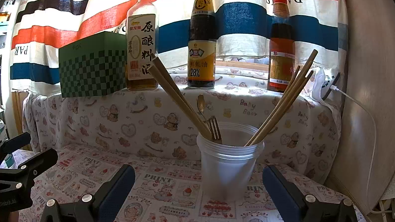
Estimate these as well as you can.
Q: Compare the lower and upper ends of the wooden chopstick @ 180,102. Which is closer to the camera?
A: upper
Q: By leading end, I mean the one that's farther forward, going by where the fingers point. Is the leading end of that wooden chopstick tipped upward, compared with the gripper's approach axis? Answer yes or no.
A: no
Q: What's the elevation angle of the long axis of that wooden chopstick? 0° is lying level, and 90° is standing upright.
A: 49 degrees
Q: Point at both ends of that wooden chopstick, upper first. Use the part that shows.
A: 149,66 and 211,139
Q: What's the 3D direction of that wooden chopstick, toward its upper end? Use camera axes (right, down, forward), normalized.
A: (-0.51, -0.65, -0.57)
